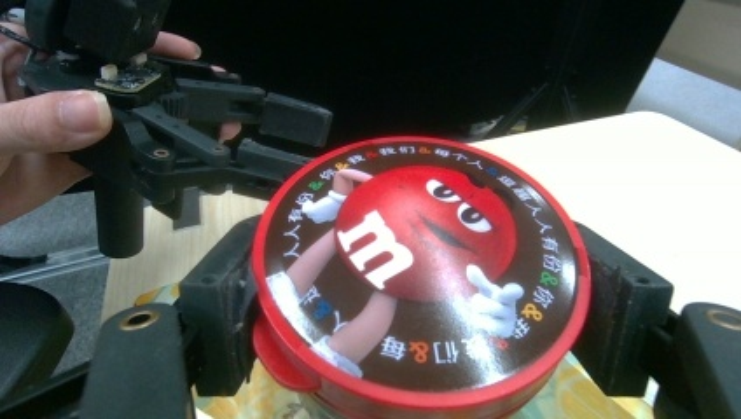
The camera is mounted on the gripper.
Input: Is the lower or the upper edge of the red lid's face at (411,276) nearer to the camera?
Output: The lower edge.
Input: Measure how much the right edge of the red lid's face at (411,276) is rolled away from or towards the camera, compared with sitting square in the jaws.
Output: 1° away from the camera.
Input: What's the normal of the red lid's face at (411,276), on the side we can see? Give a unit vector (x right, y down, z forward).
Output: [0.02, -0.65, -0.76]
